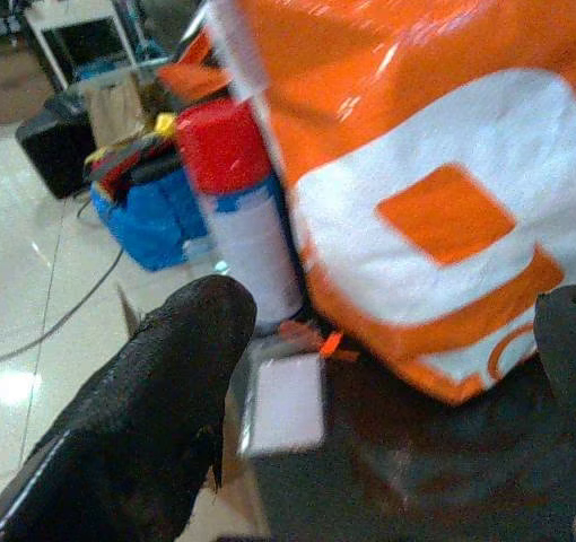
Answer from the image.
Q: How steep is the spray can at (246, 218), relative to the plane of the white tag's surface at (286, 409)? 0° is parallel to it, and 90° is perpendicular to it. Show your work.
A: Ends: lower (284, 324); upper (204, 104)
Axis, upper to lower (right, down, forward): [0.26, 0.78, 0.57]
Other normal: [-0.22, -0.75, -0.62]
Result: 86 degrees
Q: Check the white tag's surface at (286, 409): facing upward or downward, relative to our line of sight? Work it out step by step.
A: Normal (right, down, forward): [-0.22, -0.75, -0.62]
Result: up
